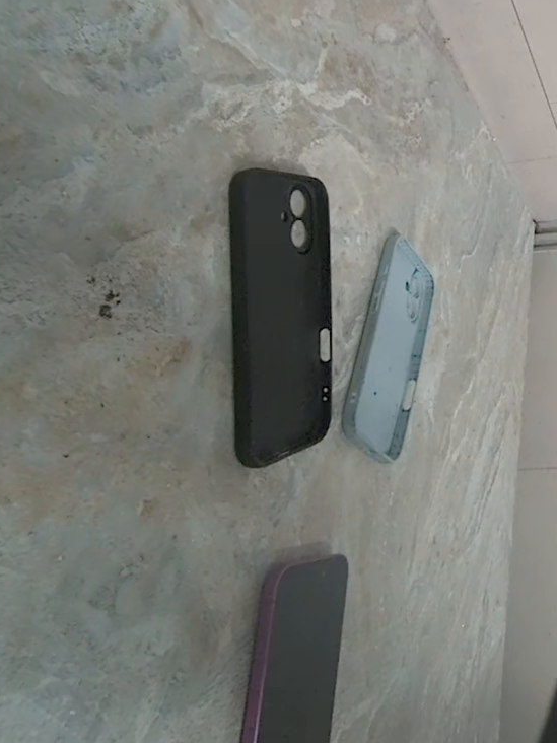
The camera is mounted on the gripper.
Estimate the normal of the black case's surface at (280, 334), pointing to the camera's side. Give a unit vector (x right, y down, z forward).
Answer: [0.85, -0.03, -0.53]
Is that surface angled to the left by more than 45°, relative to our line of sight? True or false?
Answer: false
